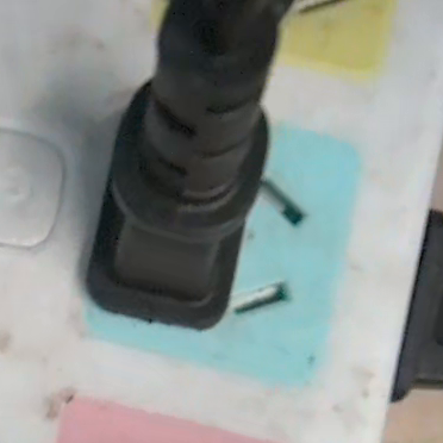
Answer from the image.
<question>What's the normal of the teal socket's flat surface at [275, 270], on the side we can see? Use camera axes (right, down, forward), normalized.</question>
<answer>[0.23, -0.23, -0.94]</answer>
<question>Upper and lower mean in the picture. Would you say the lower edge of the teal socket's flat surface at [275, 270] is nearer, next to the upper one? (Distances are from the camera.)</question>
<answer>yes</answer>
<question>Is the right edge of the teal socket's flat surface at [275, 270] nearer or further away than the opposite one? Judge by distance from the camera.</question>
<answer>further away</answer>
